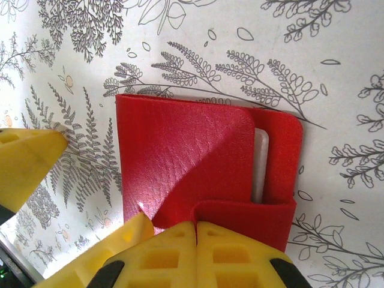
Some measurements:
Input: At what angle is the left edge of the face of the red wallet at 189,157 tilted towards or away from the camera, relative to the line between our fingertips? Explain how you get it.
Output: Normal (right, down, forward): x=-0.55, y=0.24, z=-0.80
Line between the fingertips: x=1.00, y=-0.02, z=-0.01
Result: away by 33°
